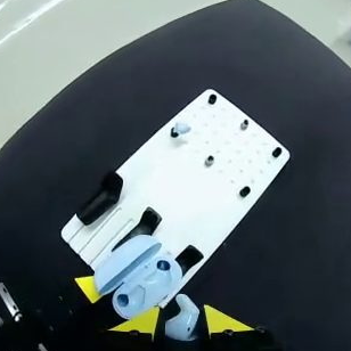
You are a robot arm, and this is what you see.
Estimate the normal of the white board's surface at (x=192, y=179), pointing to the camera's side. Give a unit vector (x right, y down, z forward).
x=0.04, y=-0.35, z=-0.94

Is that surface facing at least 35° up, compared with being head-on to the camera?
No

